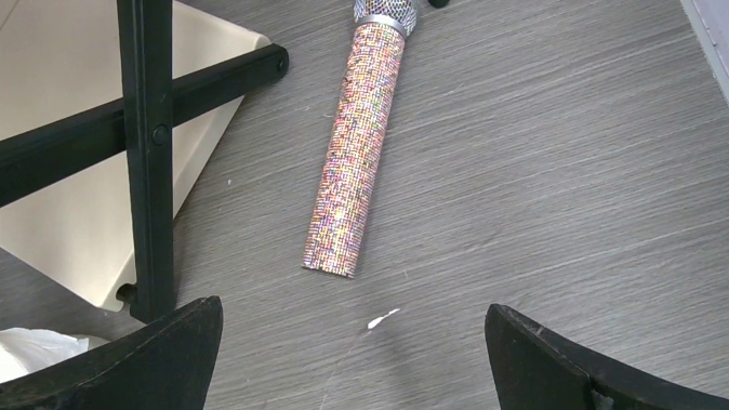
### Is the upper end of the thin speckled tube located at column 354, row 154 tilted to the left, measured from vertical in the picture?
no

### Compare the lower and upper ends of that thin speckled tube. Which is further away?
the upper end

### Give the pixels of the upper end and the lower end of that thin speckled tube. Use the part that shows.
column 382, row 23 and column 328, row 272

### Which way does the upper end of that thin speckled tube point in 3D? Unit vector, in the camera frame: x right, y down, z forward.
[0.20, -0.95, 0.22]

